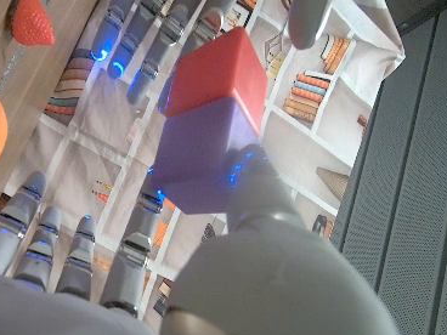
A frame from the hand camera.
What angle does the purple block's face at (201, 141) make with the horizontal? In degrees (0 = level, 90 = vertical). 32°
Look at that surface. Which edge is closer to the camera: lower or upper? Lower
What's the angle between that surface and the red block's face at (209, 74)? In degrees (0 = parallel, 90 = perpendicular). 1°
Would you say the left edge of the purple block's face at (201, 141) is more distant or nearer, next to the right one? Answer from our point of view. More distant
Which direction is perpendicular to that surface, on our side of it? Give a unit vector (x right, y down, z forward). [-0.37, -0.52, -0.77]
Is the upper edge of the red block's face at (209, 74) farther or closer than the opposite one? Farther
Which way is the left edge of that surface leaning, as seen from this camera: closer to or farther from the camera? Farther
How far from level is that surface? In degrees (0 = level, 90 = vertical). 32°
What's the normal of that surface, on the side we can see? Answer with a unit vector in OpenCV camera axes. [-0.35, -0.54, -0.77]
